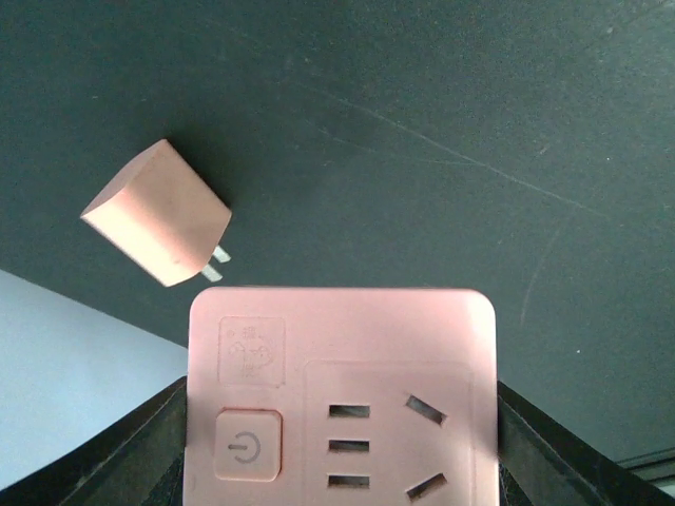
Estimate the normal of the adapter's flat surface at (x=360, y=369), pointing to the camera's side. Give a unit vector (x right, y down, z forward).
[-0.07, -0.09, -0.99]
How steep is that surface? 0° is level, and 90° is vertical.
49°
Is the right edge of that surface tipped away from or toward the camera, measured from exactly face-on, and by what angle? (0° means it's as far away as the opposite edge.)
1° toward
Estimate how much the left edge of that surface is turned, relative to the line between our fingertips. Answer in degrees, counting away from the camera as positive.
3
